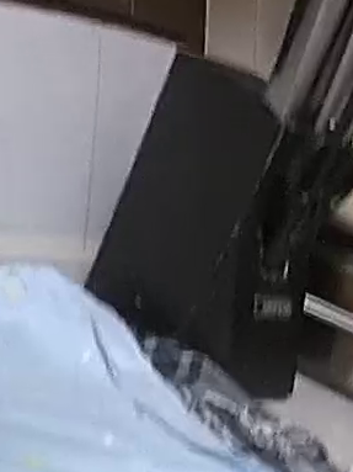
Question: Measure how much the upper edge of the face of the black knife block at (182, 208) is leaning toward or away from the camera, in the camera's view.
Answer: away from the camera by 3 deg

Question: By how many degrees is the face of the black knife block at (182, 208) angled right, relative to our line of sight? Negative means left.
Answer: -44

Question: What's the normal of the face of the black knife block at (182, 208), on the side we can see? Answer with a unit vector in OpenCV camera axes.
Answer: [-0.70, -0.01, -0.71]

